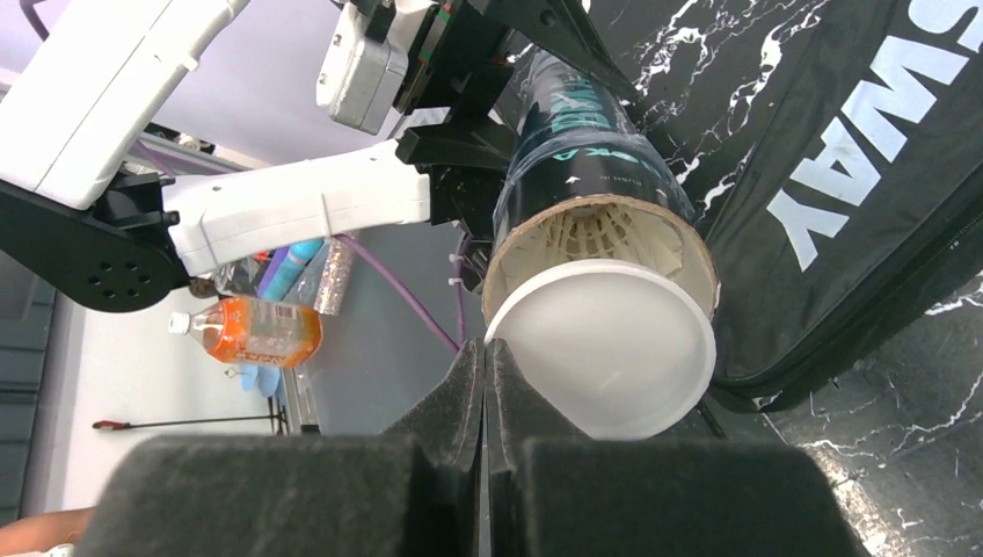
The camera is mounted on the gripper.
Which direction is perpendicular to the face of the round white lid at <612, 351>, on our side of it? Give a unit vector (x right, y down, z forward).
[-0.10, 0.37, -0.92]
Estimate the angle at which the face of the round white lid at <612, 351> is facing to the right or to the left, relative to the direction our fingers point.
6 degrees left.
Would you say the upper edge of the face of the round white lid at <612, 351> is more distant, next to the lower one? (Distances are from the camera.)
No.
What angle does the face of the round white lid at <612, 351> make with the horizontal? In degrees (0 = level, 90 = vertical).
50 degrees.
